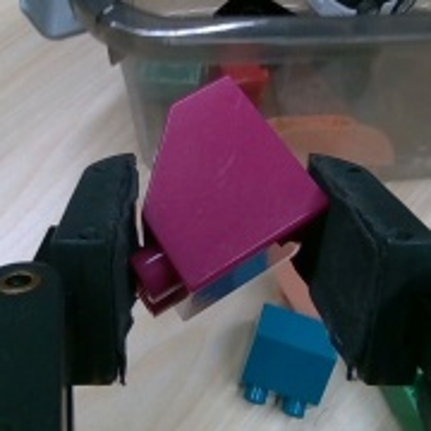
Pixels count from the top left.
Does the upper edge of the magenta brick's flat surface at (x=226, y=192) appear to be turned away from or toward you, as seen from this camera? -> Away
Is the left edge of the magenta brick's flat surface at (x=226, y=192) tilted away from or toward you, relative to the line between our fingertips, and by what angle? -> Away by 7°
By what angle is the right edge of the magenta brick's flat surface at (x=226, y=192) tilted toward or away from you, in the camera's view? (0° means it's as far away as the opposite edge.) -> Toward by 2°
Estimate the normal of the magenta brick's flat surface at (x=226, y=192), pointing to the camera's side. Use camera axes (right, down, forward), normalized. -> [-0.05, -0.49, -0.87]
